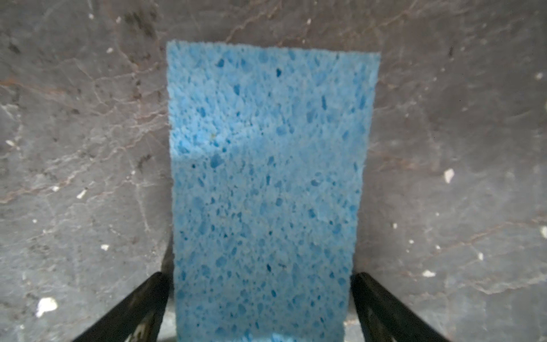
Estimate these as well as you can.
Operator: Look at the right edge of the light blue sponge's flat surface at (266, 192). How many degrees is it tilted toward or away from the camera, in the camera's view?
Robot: away by 2 deg
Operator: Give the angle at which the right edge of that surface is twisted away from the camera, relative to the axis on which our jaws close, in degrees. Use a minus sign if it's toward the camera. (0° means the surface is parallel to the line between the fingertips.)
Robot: 0
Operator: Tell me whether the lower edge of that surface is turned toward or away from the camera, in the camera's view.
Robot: away
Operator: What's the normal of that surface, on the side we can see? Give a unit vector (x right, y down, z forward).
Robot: x=0.07, y=0.16, z=-0.98
